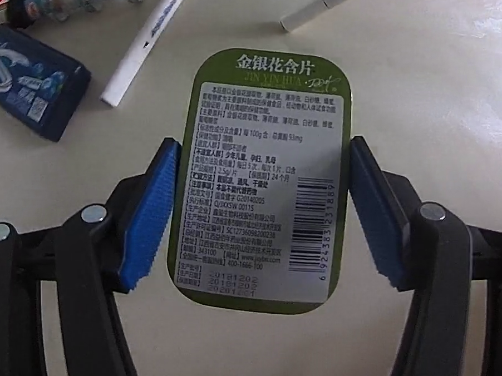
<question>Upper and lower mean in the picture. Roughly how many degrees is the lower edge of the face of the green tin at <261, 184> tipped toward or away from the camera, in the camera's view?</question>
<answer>Toward by 3 degrees</answer>
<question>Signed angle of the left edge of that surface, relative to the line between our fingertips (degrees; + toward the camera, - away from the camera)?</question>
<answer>-1</answer>
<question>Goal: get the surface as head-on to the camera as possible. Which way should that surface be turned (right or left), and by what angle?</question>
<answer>0 degrees</answer>
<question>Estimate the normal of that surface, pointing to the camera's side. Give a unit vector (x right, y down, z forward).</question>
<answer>x=-0.04, y=-0.05, z=-1.00</answer>
